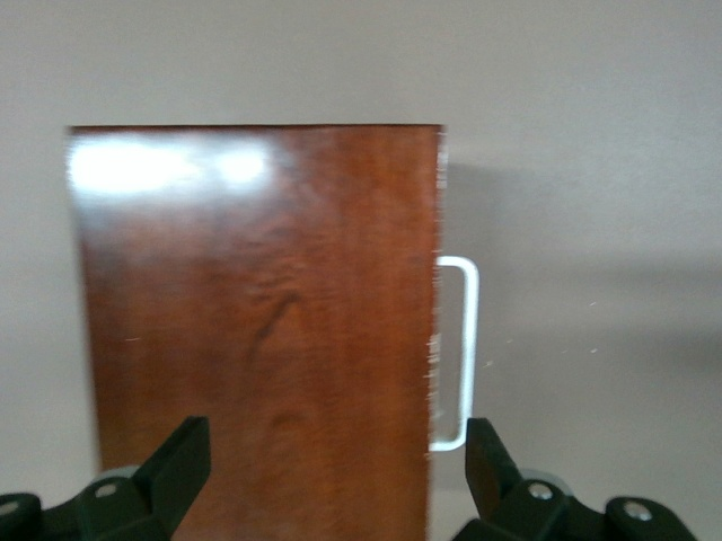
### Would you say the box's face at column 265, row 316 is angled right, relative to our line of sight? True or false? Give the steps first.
Normal (right, down, forward): x=-0.09, y=0.13, z=-0.99
Result: false

